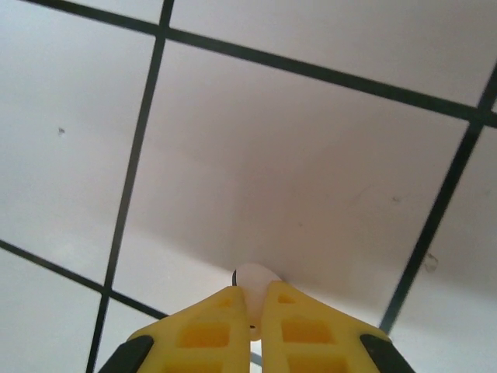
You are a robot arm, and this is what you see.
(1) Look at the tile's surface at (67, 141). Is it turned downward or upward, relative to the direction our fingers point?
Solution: upward
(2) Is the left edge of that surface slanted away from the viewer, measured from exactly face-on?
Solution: yes
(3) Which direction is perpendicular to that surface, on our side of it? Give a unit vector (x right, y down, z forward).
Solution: (-0.23, 0.14, -0.96)
